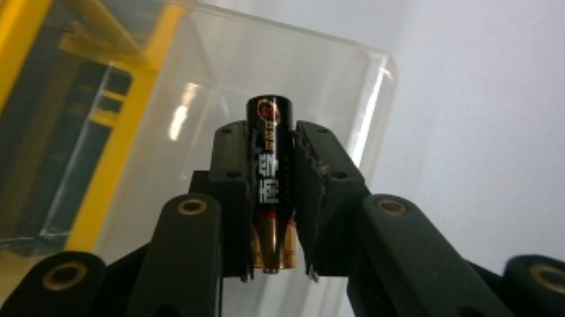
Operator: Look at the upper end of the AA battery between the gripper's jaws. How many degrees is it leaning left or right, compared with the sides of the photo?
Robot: left by 2 degrees
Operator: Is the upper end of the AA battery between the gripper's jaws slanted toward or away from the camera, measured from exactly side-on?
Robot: away from the camera
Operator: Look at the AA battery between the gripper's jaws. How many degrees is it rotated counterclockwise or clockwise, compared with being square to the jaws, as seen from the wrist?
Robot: 0 degrees
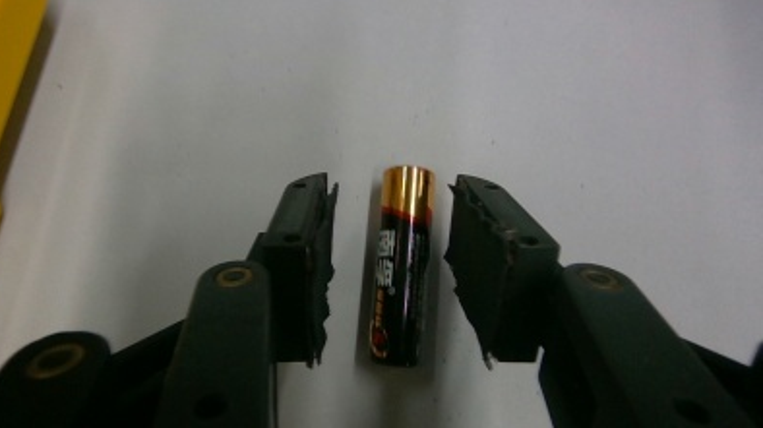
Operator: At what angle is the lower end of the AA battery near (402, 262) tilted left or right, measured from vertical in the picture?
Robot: left by 4 degrees
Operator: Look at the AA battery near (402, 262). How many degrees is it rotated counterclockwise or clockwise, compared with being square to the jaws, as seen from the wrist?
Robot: clockwise by 6 degrees
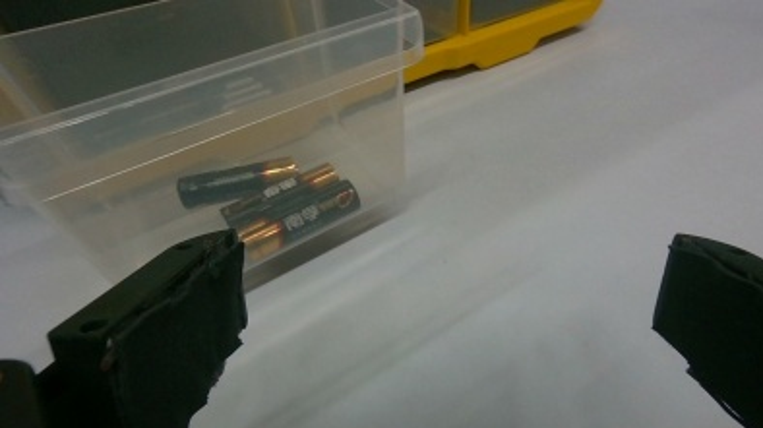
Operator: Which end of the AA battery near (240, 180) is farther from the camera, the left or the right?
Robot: the right end
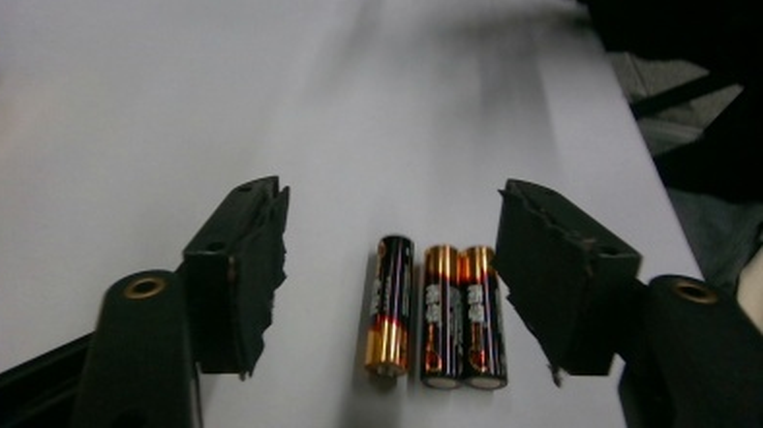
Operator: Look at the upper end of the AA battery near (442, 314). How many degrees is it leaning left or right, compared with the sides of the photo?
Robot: left by 1 degree
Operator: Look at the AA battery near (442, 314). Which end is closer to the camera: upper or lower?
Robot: the lower end
